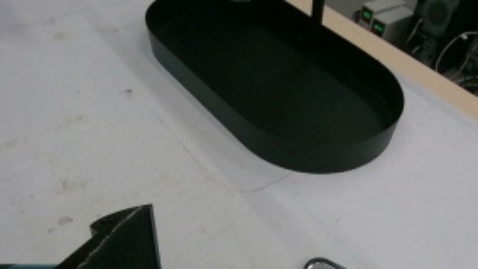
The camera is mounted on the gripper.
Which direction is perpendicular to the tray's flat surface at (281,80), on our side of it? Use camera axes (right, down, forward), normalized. [-0.03, -0.73, -0.68]
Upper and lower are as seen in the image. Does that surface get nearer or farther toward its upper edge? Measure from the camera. Farther
